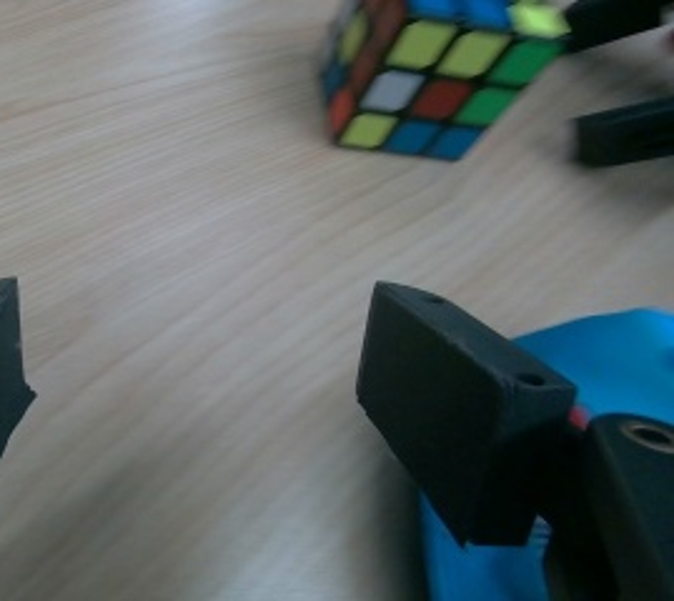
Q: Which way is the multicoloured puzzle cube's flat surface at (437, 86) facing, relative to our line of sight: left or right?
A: right
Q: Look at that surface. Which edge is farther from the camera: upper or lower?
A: the lower edge
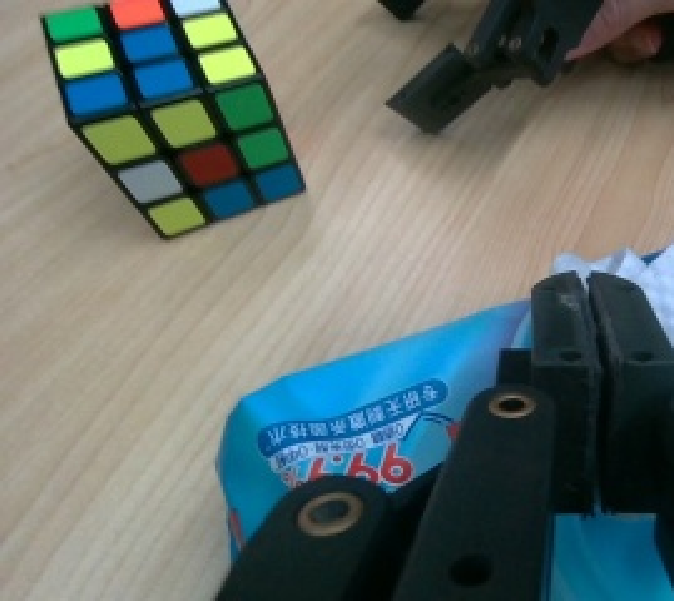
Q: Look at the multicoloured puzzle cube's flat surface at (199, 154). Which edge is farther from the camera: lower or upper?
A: the lower edge
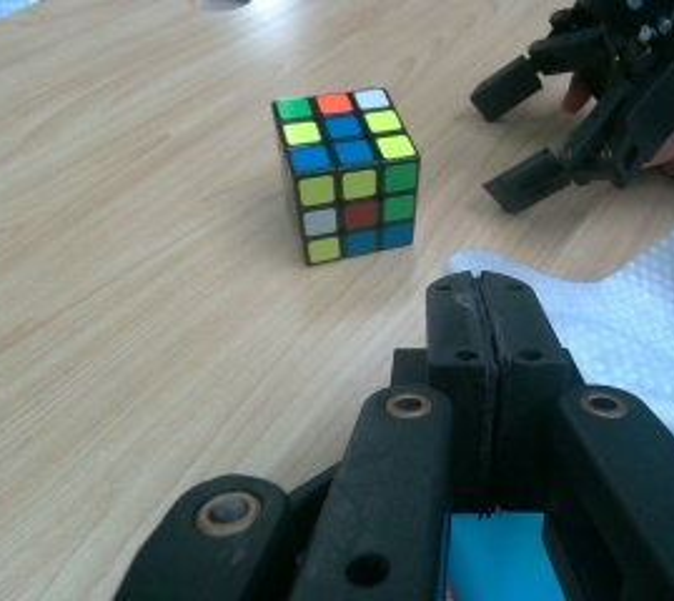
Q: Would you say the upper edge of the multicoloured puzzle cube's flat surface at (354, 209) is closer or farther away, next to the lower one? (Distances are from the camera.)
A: closer
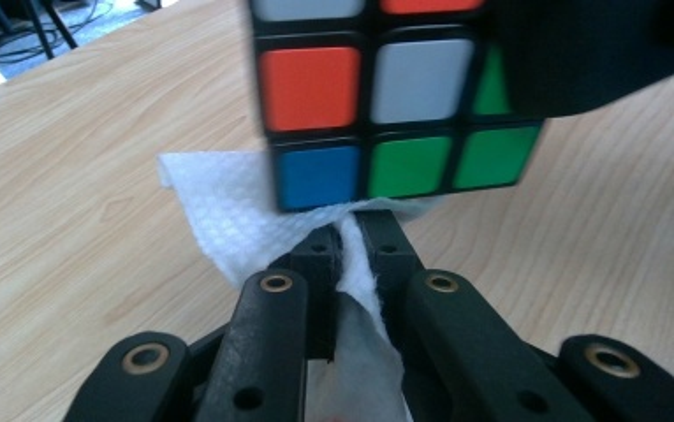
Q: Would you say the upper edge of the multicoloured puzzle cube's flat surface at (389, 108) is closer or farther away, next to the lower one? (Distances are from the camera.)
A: closer
